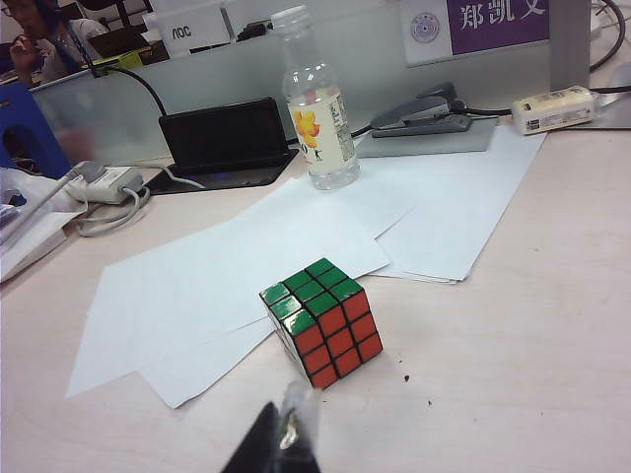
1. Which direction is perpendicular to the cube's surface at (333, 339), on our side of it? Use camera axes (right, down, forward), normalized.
x=0.43, y=0.34, z=-0.84
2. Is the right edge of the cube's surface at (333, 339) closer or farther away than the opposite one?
farther away
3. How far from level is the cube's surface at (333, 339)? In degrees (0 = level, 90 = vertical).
87°
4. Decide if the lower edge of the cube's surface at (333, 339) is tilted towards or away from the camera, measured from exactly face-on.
away
